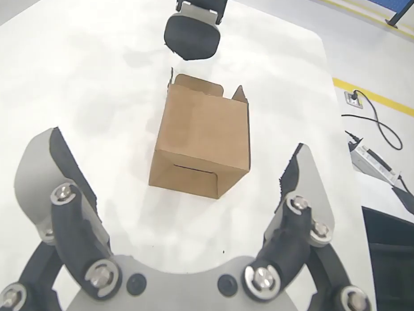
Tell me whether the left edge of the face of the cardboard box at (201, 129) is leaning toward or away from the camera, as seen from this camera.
toward the camera

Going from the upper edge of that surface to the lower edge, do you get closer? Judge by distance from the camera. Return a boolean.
true

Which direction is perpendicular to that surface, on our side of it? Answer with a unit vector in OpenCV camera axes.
x=0.30, y=-0.43, z=-0.85

